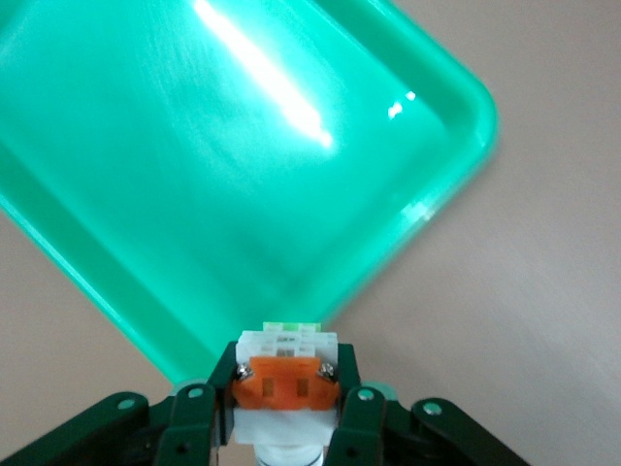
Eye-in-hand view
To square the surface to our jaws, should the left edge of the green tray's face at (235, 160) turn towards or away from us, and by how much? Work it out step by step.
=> Normal (right, down, forward): [-0.18, 0.10, -0.98]
Line between the fingertips: [1.00, -0.02, -0.01]
Result: turn it towards us by 10 degrees
